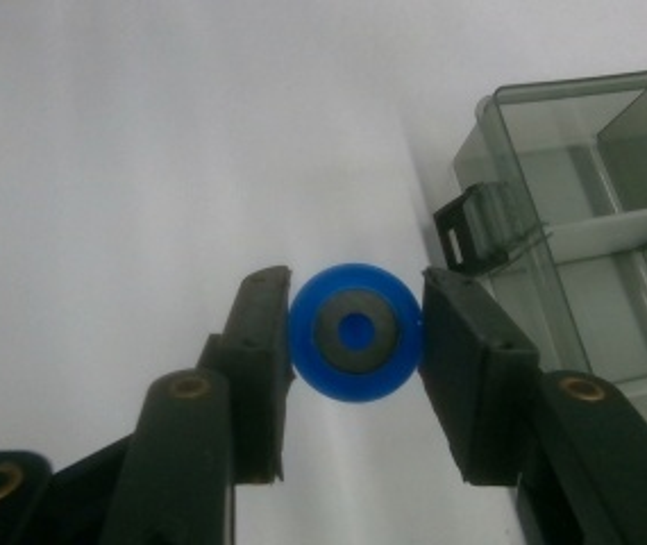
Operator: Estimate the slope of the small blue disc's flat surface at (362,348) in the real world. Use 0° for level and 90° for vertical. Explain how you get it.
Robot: Normal (right, down, forward): [-0.05, 0.03, -1.00]
Up: [0.12, -0.31, -0.94]
Result: 23°
